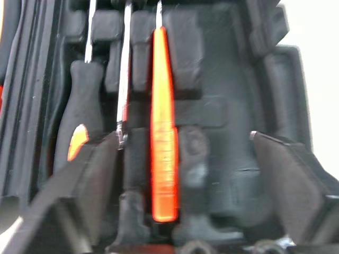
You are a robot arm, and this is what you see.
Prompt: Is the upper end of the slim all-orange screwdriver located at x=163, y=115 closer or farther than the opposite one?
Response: Farther

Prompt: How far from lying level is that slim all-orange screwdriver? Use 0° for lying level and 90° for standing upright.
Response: 1 deg

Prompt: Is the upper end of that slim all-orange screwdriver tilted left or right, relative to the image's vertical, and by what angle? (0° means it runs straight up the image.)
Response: Left by 2 deg

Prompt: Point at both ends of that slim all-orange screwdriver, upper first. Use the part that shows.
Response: x=159, y=1 and x=166, y=222

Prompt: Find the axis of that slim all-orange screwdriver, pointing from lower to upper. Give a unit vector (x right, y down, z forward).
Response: [-0.04, -0.97, 0.26]

